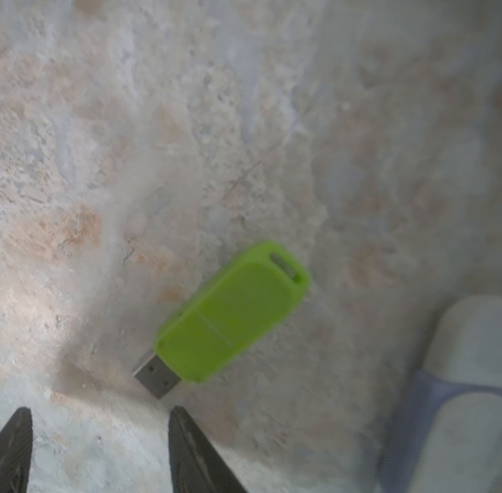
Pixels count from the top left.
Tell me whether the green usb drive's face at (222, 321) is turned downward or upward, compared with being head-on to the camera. down
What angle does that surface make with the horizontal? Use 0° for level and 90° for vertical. 2 degrees
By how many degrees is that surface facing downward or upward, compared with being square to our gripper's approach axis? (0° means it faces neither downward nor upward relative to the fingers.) 11 degrees up
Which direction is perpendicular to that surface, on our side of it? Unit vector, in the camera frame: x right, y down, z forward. x=0.25, y=0.22, z=-0.94
